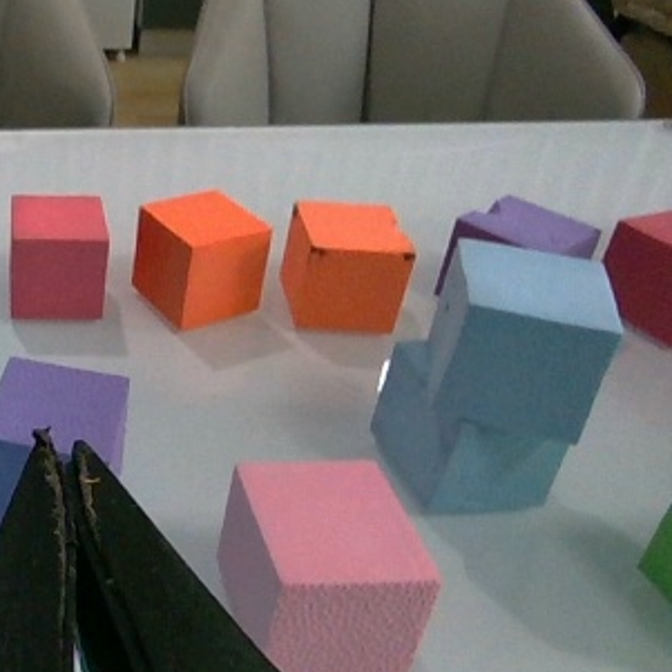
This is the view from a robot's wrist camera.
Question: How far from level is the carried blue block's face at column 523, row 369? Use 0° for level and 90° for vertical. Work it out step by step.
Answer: Normal (right, down, forward): x=-0.06, y=0.55, z=-0.83
Up: x=0.21, y=-0.82, z=-0.54
Result: 89 deg

